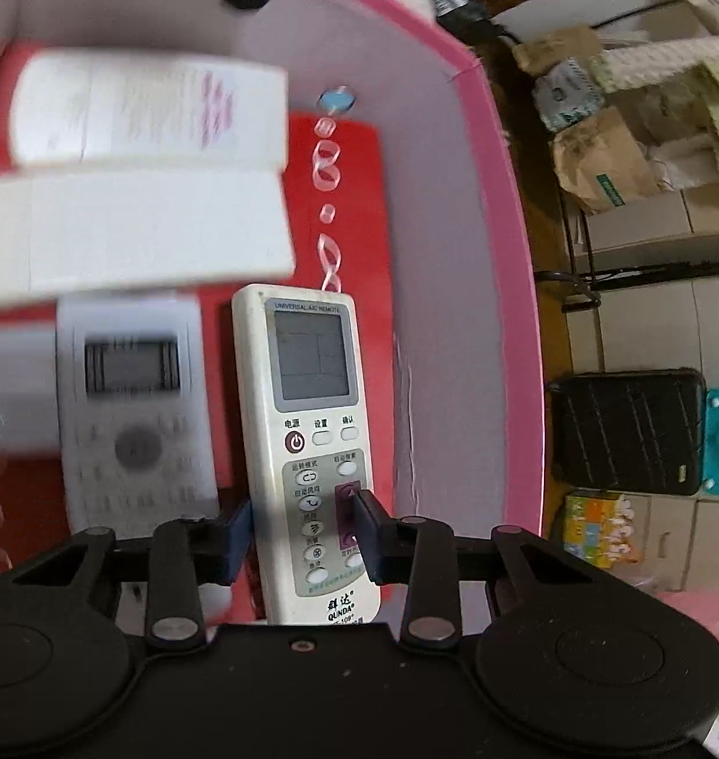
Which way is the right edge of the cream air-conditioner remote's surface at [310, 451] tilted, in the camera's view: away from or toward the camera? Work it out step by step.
Normal (right, down, forward): [0.63, -0.09, -0.77]
Result: away
